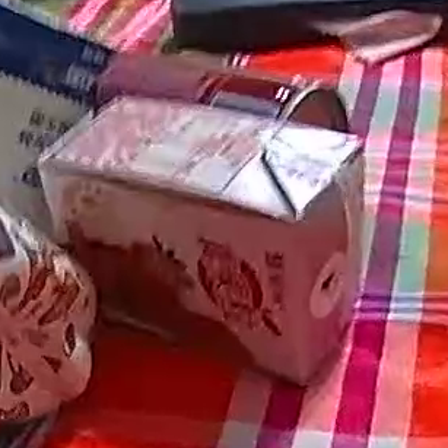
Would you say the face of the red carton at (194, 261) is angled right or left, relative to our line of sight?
Left

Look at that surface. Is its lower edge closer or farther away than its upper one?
Farther away

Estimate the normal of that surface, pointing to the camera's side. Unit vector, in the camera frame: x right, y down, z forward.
(-0.51, 0.51, -0.70)

